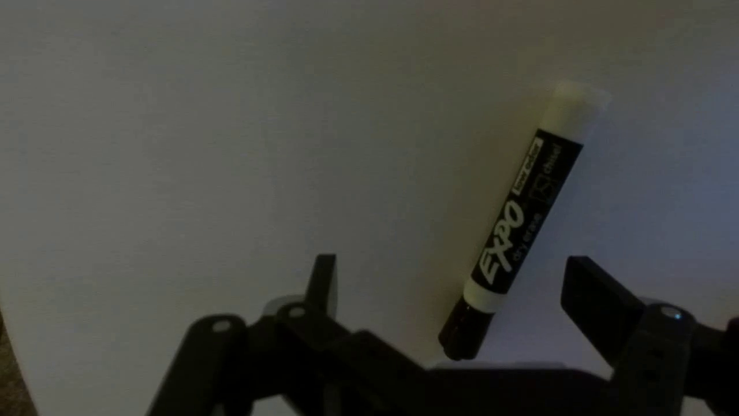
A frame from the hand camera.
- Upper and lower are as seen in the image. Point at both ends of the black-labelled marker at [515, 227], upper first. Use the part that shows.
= [584, 84] and [451, 359]
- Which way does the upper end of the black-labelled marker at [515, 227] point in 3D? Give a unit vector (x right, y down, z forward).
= (0.30, -0.89, -0.35)
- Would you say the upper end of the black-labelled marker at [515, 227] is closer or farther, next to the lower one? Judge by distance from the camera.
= closer
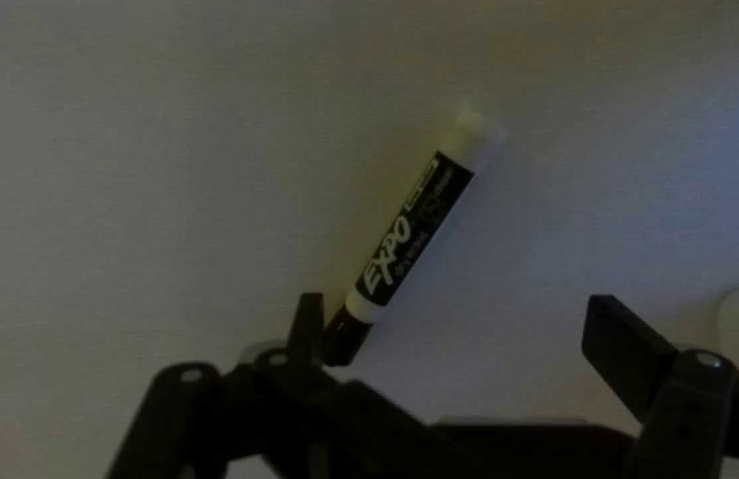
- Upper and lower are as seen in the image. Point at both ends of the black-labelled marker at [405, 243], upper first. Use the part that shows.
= [487, 120] and [324, 362]
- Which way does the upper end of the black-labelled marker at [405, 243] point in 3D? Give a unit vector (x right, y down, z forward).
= (0.51, -0.79, -0.34)
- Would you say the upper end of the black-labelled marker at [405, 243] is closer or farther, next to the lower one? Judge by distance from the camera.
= closer
